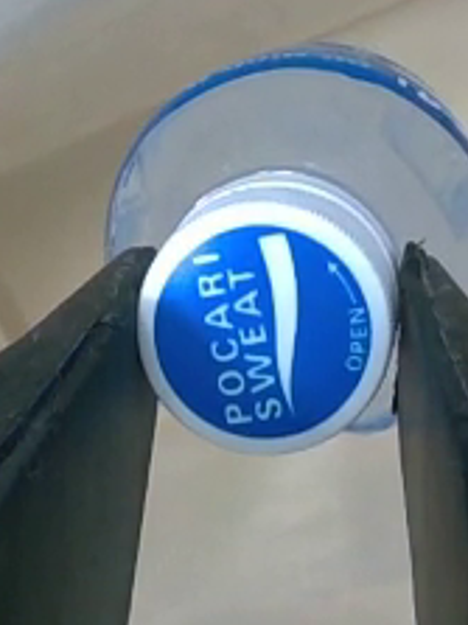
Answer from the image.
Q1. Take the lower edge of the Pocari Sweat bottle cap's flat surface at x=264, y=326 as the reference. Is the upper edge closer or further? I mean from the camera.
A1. Closer.

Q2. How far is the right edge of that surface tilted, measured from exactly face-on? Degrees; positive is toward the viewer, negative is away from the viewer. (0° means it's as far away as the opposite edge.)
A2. 4

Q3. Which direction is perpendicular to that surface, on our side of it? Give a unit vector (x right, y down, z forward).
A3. (-0.09, 0.26, -0.96)

